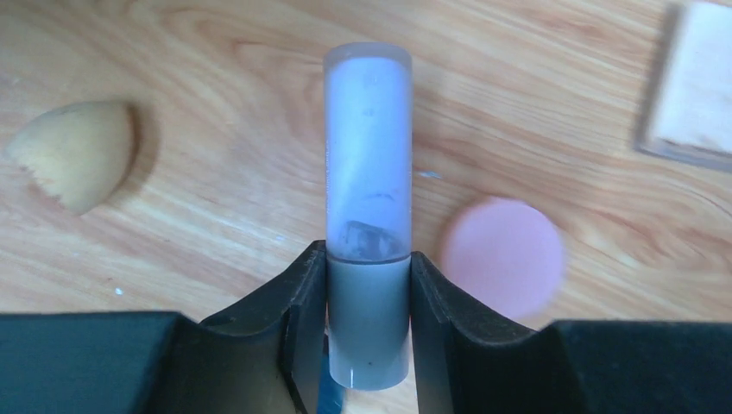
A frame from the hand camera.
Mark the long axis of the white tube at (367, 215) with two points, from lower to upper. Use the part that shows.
(369, 390) and (365, 43)
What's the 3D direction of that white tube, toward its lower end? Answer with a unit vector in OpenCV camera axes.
(0.01, 1.00, 0.08)
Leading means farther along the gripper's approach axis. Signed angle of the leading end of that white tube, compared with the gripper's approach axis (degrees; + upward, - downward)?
45
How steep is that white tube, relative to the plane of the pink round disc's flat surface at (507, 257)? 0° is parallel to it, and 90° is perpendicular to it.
0°
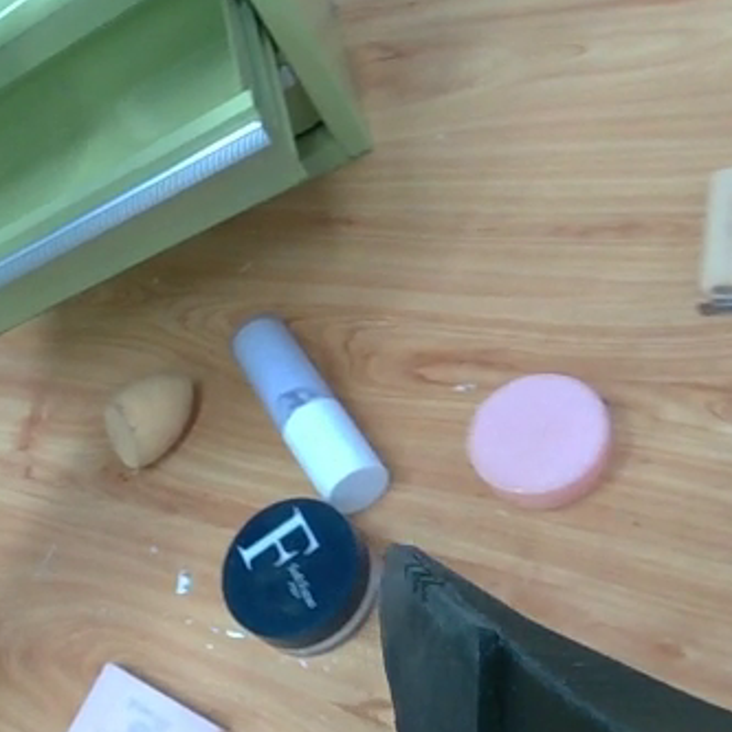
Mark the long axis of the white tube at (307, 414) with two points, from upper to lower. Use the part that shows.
(246, 323) and (368, 506)
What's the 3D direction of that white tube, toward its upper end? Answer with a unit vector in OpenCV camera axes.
(-0.47, -0.61, 0.64)
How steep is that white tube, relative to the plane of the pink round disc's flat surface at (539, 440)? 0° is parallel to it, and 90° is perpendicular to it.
1°
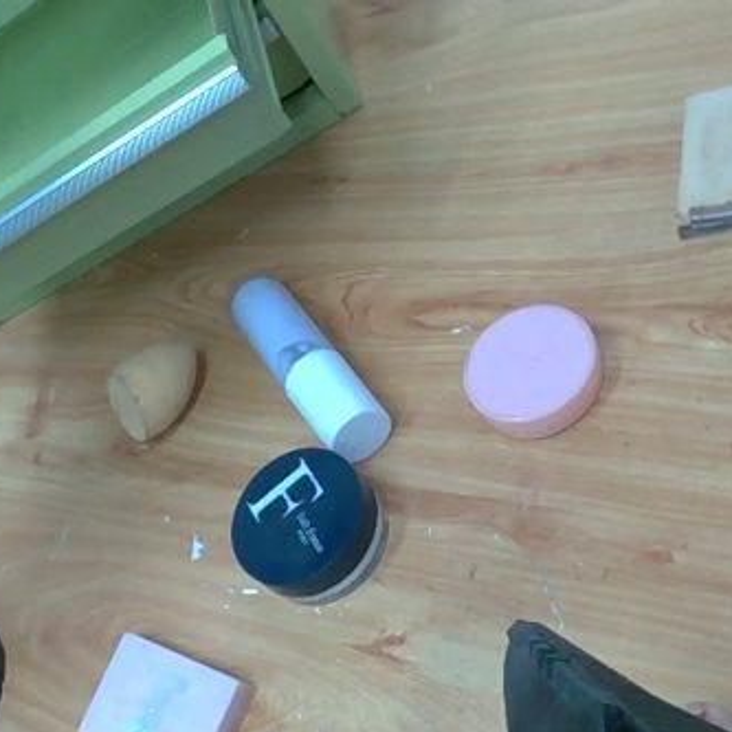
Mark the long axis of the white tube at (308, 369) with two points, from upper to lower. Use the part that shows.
(245, 281) and (370, 456)
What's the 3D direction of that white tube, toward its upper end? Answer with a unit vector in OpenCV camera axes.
(-0.47, -0.59, 0.66)
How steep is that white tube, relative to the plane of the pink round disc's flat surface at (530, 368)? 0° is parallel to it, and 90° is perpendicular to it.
1°
